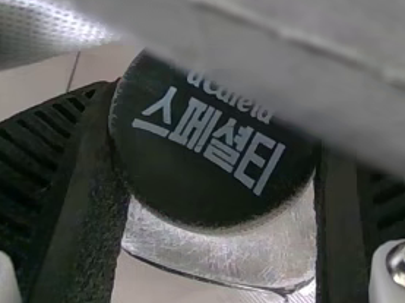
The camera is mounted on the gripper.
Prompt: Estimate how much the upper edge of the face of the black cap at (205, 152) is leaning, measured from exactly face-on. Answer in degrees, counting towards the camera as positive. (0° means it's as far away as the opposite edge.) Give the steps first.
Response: Normal (right, down, forward): [-0.18, -0.01, -0.98]
Result: 0

